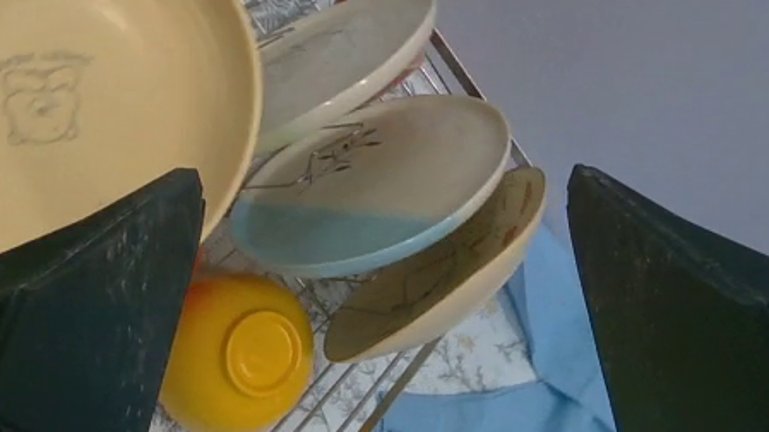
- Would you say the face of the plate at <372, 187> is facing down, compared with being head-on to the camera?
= nope
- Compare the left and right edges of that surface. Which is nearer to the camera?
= right
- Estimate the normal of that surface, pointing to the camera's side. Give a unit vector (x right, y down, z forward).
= x=-0.33, y=-0.79, z=-0.51
